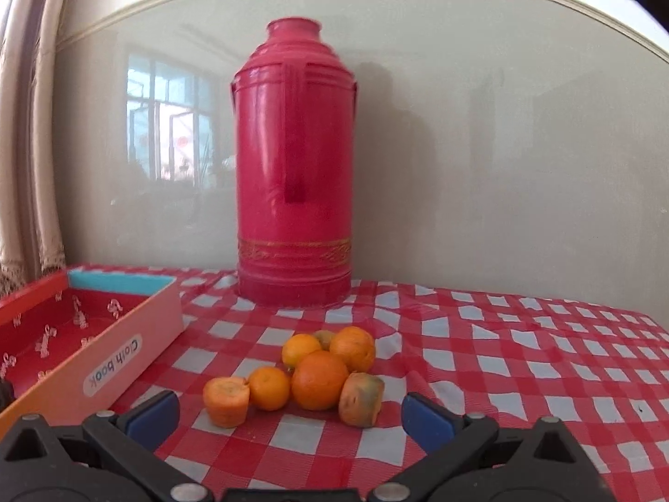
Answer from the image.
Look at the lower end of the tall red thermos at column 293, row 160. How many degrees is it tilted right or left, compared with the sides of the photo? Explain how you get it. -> Ends: lower column 296, row 308; upper column 290, row 17
Result: Right by 1°
